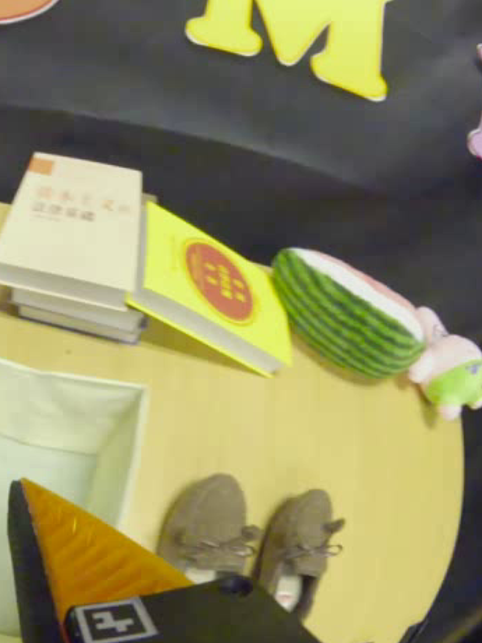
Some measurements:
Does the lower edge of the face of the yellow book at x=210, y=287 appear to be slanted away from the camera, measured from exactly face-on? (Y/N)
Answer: N
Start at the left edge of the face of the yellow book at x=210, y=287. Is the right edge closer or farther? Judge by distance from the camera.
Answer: Farther
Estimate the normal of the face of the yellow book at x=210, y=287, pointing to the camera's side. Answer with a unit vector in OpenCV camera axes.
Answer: x=0.71, y=-0.48, z=-0.52
